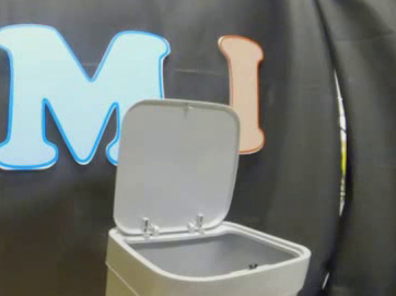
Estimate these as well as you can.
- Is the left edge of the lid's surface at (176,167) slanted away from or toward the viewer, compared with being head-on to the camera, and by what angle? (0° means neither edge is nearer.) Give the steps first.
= Normal (right, down, forward): [0.58, 0.04, -0.81]
Result: 32 deg toward
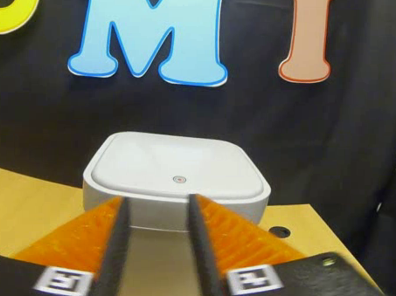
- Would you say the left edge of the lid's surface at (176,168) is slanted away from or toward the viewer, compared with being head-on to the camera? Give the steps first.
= Normal (right, down, forward): [0.13, -0.92, -0.36]
Result: toward
